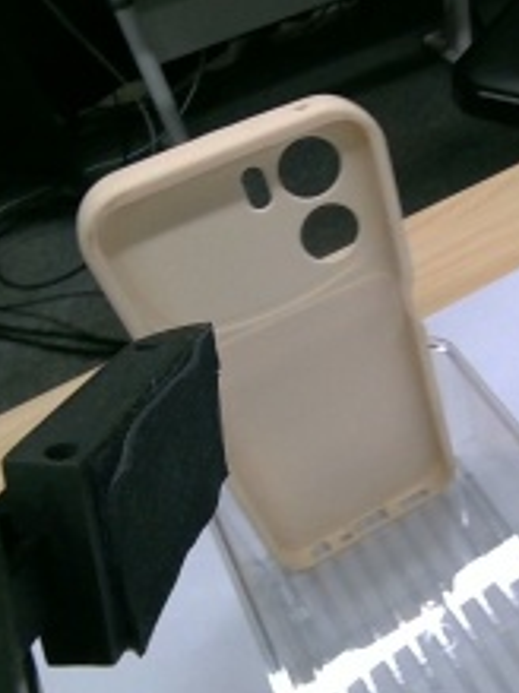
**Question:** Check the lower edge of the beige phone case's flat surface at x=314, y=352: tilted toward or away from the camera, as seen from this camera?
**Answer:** Away.

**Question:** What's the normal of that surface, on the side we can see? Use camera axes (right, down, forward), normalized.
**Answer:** (0.26, 0.57, -0.78)

